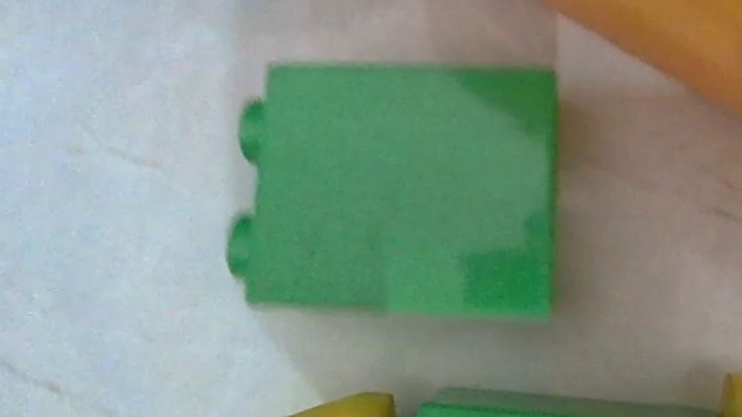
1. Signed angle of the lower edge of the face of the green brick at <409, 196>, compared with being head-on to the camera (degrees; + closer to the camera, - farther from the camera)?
8
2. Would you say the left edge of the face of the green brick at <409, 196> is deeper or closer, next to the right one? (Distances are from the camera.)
Deeper
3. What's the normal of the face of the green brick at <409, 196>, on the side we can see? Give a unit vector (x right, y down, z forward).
[-0.28, -0.11, -0.95]
